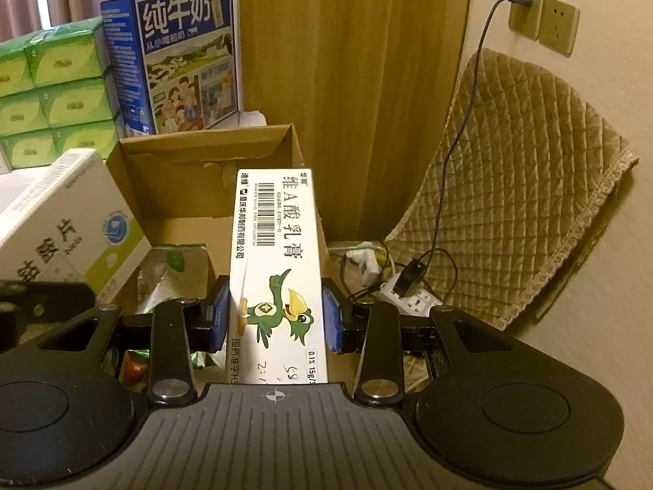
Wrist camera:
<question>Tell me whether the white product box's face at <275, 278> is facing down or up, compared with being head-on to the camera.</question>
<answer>up</answer>
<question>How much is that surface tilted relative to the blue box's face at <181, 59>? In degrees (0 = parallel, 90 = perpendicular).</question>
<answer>84 degrees</answer>
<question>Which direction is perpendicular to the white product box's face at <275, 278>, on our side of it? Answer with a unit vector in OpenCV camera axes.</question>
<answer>[0.10, -0.52, -0.85]</answer>
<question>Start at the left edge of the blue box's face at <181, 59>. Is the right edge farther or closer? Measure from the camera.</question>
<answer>farther</answer>
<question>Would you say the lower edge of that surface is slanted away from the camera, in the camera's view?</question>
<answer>yes</answer>
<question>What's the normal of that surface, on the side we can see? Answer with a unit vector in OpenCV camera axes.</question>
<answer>[0.88, 0.39, -0.27]</answer>
